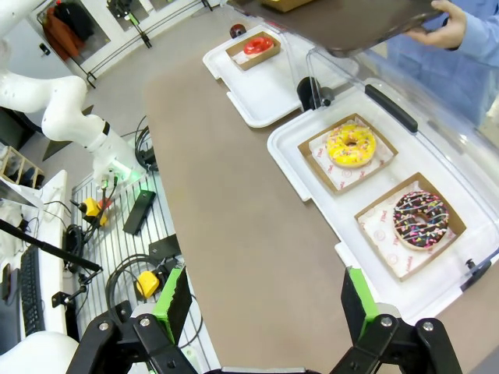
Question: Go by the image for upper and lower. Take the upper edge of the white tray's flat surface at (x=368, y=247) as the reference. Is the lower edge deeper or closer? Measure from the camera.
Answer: Closer

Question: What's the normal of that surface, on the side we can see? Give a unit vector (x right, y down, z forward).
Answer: (-0.35, -0.50, -0.79)

